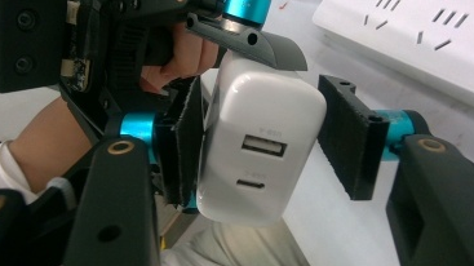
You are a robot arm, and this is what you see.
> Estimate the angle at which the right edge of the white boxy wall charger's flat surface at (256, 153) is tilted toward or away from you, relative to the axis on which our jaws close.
3 degrees toward
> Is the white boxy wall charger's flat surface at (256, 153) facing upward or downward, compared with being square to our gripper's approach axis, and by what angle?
8 degrees down
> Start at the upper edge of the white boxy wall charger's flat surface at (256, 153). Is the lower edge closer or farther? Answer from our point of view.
farther
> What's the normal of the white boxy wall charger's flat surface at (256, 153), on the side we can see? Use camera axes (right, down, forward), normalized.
(-0.05, 0.49, -0.87)
